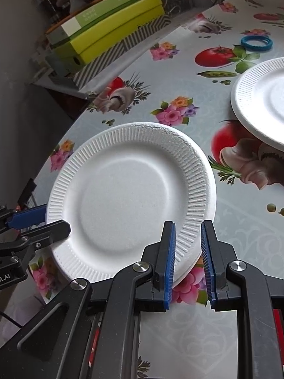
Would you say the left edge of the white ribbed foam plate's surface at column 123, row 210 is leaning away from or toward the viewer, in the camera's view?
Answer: Away
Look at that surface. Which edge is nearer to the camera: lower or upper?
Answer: Lower
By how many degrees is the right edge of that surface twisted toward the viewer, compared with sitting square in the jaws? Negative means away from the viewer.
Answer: 13
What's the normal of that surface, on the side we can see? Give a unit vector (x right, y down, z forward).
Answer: x=-0.39, y=-0.41, z=-0.82
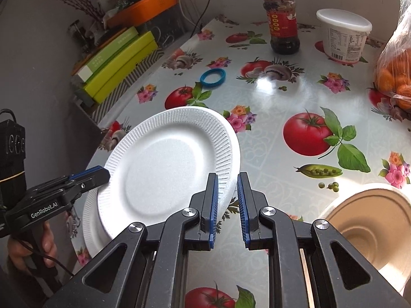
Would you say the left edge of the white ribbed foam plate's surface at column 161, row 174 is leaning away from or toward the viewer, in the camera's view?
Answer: Away
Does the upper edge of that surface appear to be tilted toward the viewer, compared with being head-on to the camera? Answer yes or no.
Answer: No
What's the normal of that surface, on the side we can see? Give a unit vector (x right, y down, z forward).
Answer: x=-0.37, y=-0.44, z=-0.82
